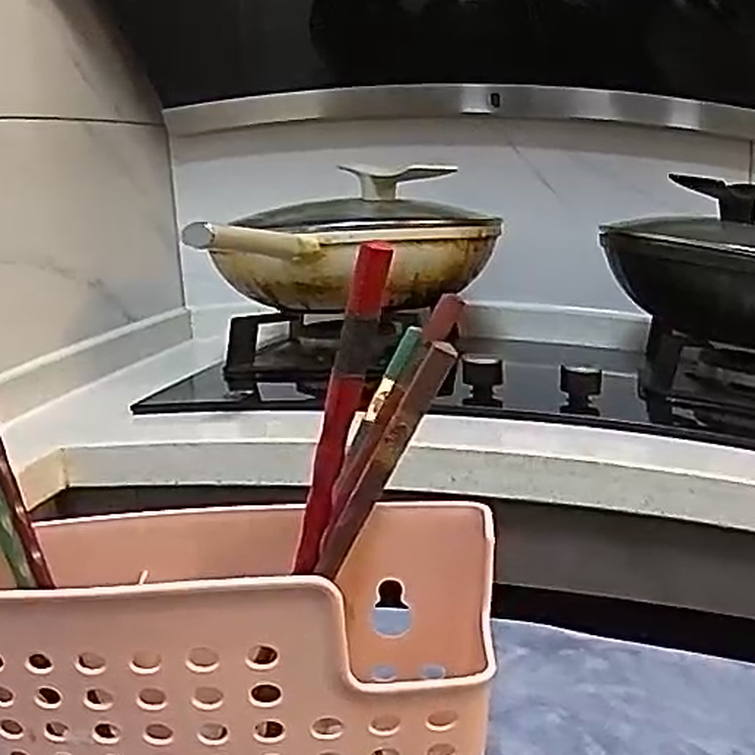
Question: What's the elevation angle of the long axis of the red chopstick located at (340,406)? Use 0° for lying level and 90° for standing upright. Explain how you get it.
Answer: Ends: upper (379,241); lower (303,573)
Axis, lower to upper (right, down, forward): (0.22, -0.92, -0.34)
Up: (-0.02, -0.98, -0.20)
Result: 74 degrees

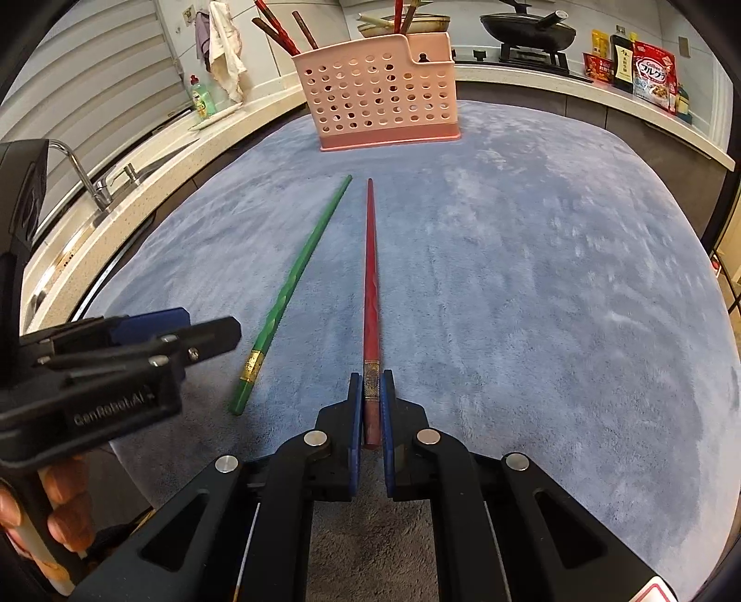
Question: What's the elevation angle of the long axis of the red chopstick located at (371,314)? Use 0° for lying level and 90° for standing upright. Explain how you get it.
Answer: Ends: upper (370,178); lower (372,449)
Axis, lower to upper (right, down, forward): (0.00, -0.72, 0.69)
Up: (-0.19, -0.61, -0.77)
Result: 5 degrees

